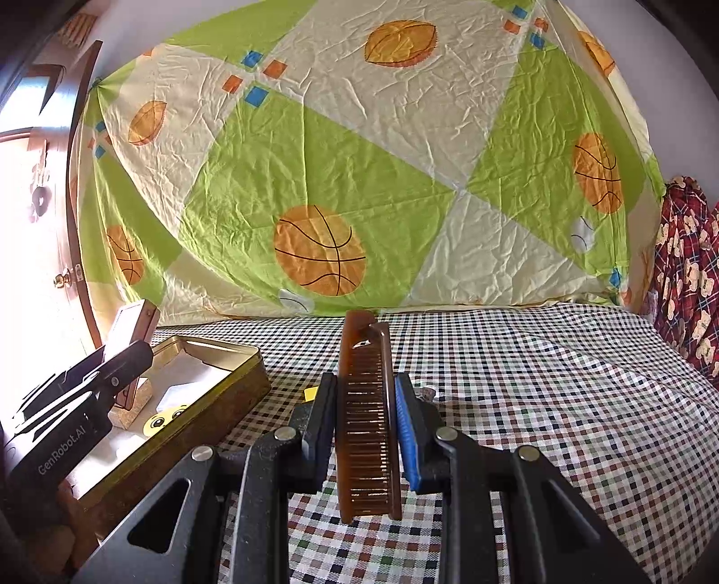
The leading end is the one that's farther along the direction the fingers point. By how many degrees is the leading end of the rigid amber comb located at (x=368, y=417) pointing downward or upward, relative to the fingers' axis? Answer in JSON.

{"direction": "up", "degrees": 37}

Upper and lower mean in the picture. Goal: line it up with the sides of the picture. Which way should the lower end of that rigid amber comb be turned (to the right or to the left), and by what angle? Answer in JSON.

{"turn": "left", "degrees": 1}

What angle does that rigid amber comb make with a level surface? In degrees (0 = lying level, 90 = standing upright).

32°.

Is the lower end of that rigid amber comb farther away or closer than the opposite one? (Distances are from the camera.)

Closer.

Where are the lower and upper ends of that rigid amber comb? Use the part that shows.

(x=370, y=523) and (x=365, y=310)

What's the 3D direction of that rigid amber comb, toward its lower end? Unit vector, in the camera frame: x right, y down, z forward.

[0.01, 0.75, -0.66]

